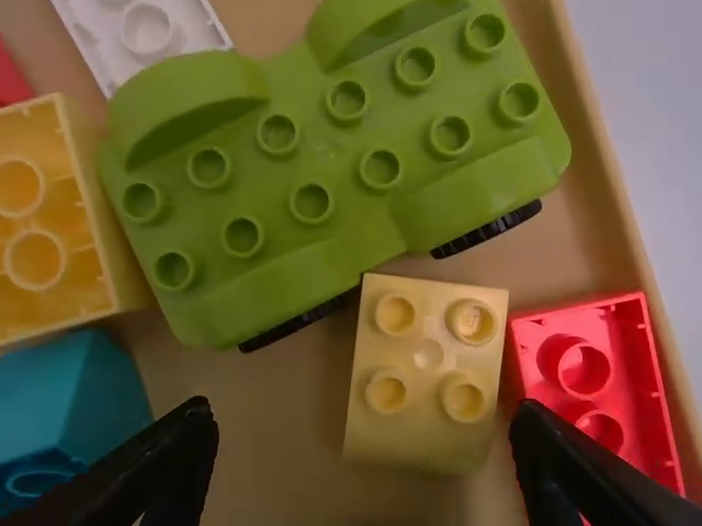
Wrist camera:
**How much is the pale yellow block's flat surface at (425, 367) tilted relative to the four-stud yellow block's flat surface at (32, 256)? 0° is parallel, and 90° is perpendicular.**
1°

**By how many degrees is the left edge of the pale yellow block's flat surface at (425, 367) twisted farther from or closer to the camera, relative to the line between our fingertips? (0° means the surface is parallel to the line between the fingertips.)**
Farther by 2°

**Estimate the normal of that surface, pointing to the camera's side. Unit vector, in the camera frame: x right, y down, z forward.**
[-0.07, 0.01, -1.00]

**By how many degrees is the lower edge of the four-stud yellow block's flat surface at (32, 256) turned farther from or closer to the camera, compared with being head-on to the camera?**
Closer by 1°

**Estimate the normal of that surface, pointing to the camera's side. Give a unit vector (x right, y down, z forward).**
[-0.06, -0.01, -1.00]

